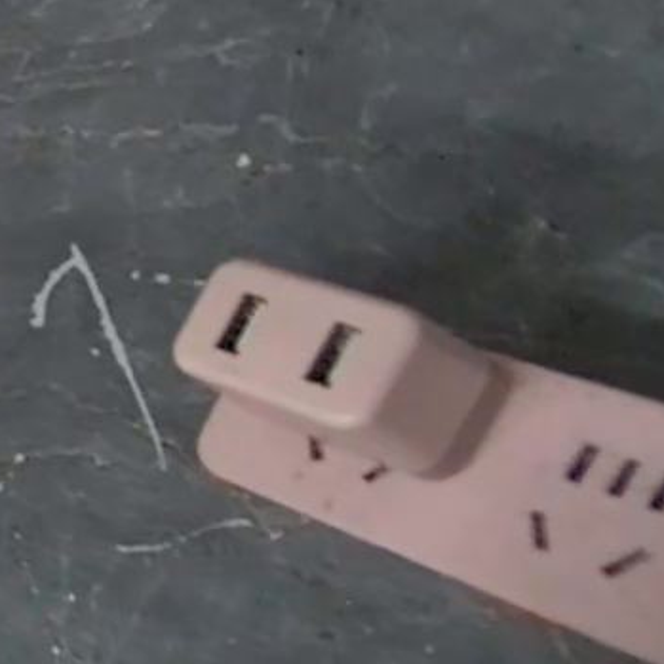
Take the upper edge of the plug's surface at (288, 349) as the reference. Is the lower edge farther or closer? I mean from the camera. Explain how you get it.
Normal (right, down, forward): [-0.33, -0.28, -0.90]
Result: Closer.
